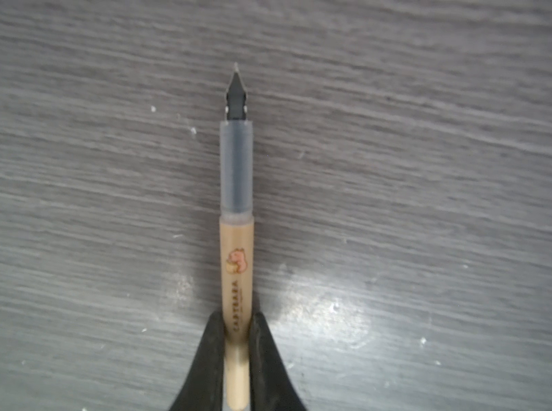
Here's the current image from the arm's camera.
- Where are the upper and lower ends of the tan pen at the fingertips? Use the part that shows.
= (236, 65) and (238, 410)
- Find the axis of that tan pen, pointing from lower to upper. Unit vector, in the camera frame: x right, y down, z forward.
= x=0.03, y=-0.97, z=-0.25
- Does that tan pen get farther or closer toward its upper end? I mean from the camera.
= Closer.
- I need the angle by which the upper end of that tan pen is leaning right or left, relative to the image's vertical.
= 0°.
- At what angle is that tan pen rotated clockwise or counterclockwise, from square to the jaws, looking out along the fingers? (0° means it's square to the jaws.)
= 0°.
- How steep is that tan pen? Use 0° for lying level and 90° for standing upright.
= 2°.
